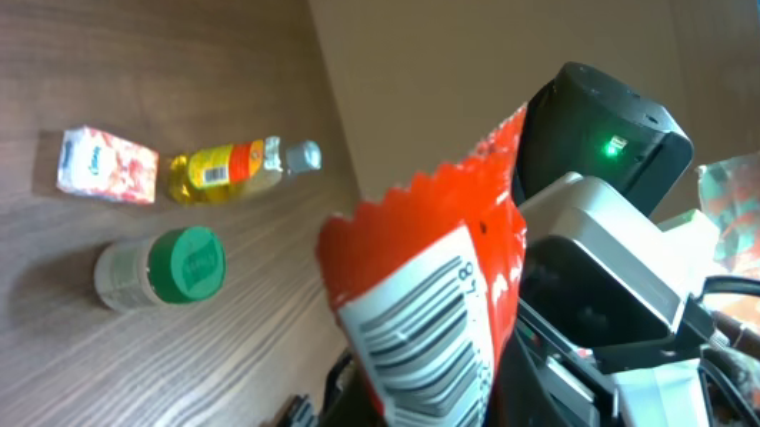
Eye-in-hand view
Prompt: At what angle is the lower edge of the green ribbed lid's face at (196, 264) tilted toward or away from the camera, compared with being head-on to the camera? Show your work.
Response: Normal (right, down, forward): [0.89, -0.21, -0.40]
Result: toward the camera by 12 deg

